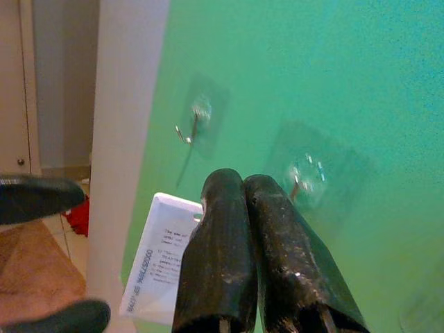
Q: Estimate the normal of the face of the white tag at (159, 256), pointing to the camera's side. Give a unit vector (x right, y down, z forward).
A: (0.05, 0.38, -0.93)
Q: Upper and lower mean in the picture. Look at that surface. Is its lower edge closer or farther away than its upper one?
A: farther away
